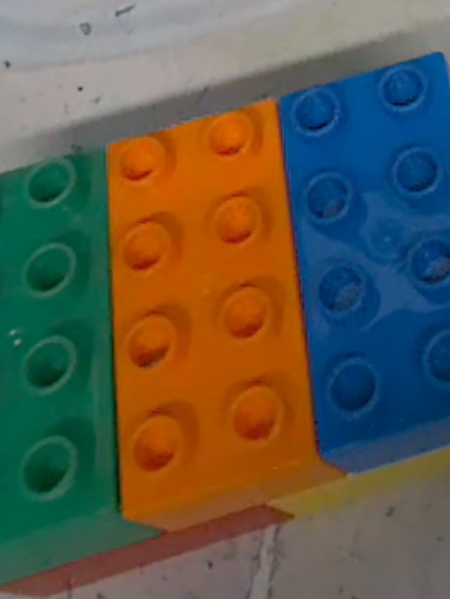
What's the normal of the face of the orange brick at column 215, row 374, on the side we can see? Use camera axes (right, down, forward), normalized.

x=-0.37, y=-0.28, z=-0.88

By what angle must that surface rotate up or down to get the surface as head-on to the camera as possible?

turn it 14° down

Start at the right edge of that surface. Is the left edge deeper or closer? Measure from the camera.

deeper

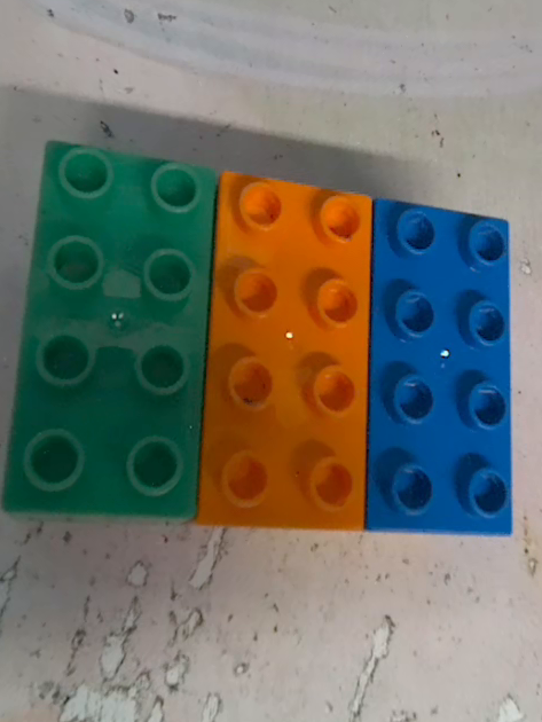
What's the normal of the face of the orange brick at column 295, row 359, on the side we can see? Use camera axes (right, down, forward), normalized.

x=0.22, y=-0.17, z=-0.96

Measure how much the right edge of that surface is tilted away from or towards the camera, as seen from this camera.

14° away from the camera

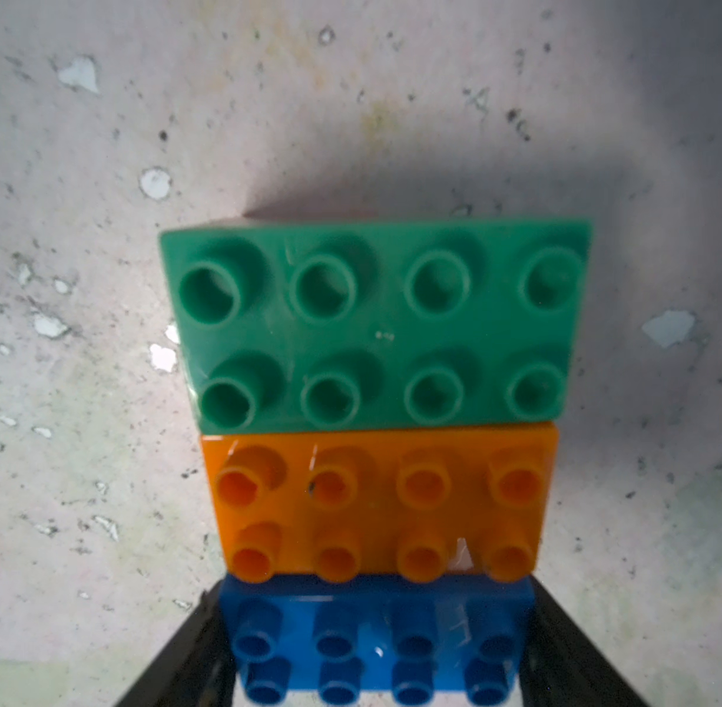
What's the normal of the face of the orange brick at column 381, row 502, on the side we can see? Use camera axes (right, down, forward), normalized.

x=-0.02, y=0.34, z=-0.94

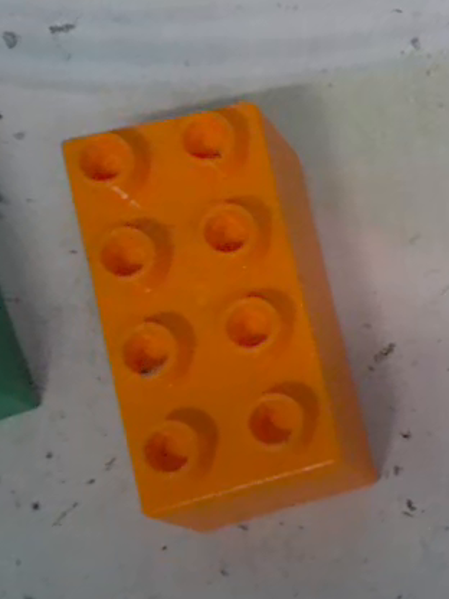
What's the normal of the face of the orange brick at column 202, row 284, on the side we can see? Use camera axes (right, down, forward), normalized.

x=-0.43, y=-0.31, z=-0.85

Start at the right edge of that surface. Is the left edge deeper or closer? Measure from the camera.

deeper

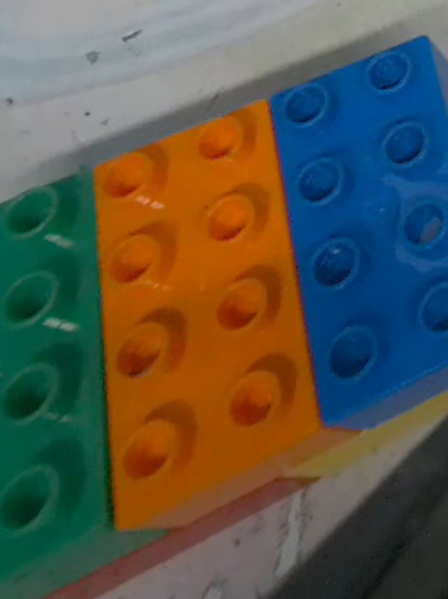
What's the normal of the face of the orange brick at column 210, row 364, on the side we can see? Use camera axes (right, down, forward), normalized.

x=-0.47, y=-0.21, z=-0.86

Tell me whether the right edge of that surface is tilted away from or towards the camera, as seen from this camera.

towards the camera

